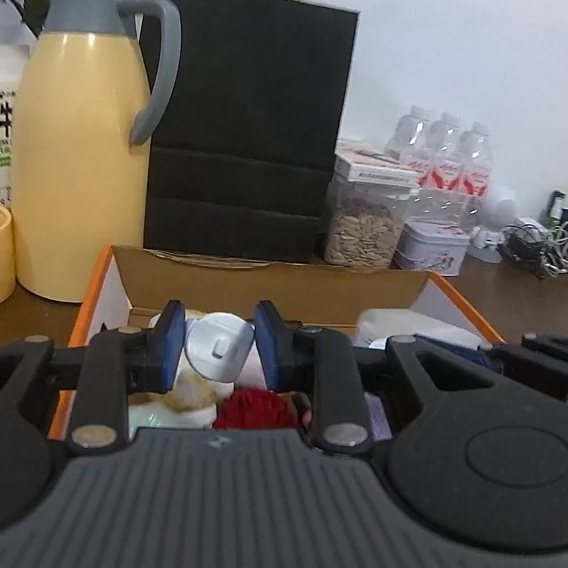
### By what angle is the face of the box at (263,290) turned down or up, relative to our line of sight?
33 degrees down

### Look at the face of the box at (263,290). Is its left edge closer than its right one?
Yes

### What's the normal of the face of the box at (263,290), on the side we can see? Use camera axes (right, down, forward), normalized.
[0.21, 0.53, -0.82]

